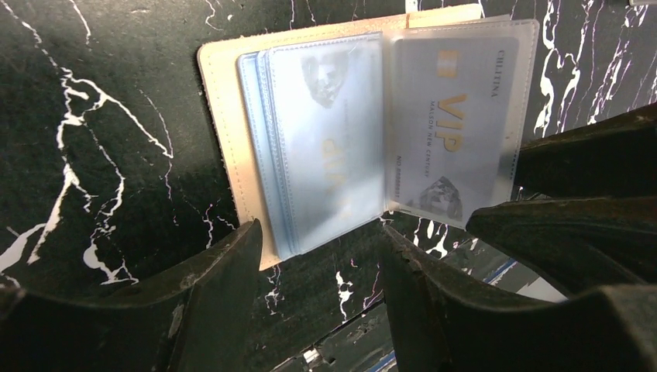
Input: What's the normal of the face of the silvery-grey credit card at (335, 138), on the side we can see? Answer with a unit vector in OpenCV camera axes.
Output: x=0.55, y=0.30, z=-0.78
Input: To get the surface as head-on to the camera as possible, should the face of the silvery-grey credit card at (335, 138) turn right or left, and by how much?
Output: Turn it 35 deg left
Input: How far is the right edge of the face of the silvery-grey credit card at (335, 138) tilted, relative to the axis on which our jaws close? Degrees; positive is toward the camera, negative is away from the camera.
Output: -32
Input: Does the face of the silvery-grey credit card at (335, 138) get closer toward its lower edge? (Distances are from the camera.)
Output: No
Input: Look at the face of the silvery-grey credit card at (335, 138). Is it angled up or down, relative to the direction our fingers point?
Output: Up
